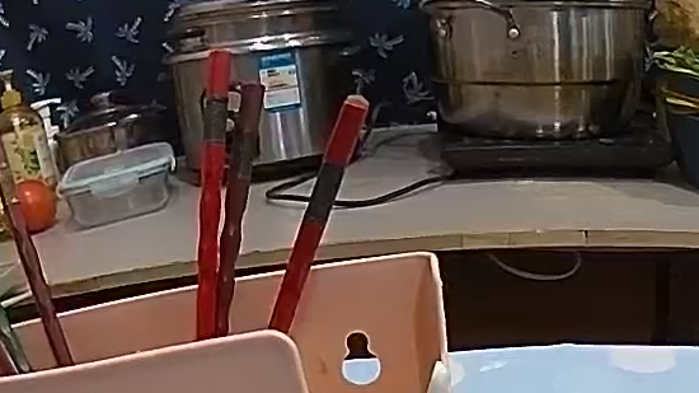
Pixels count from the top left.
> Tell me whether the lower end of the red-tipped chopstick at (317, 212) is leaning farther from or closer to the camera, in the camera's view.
farther from the camera
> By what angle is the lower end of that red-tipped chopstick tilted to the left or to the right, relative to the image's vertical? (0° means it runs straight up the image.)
19 deg to the left
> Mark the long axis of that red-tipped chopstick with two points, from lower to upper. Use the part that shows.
(278, 330) and (360, 95)
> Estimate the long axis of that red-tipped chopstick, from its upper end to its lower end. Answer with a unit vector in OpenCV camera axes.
(-0.32, 0.91, 0.25)
